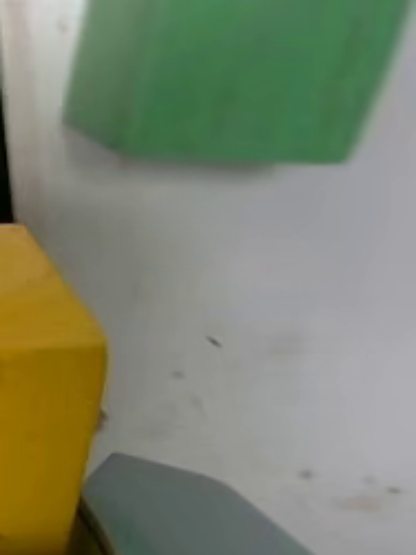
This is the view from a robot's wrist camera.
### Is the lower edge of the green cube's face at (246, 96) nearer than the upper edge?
No.

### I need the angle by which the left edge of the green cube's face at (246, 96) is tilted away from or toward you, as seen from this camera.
23 degrees toward me.

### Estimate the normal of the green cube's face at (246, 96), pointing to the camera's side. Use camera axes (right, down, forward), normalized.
(0.36, 0.31, -0.88)

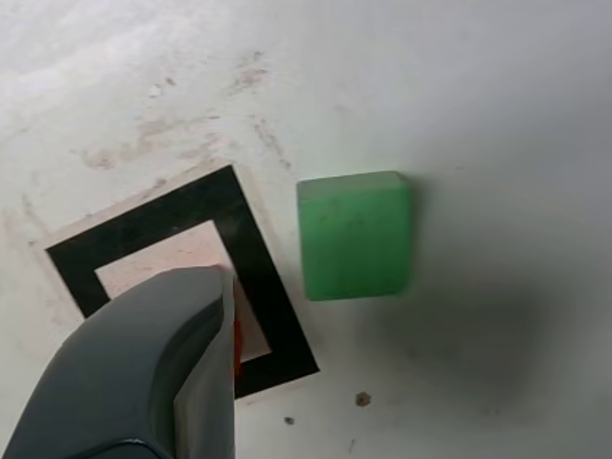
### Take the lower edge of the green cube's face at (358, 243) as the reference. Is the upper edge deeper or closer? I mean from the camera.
Closer.

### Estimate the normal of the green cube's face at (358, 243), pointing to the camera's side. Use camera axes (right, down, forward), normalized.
(-0.04, 0.24, -0.97)

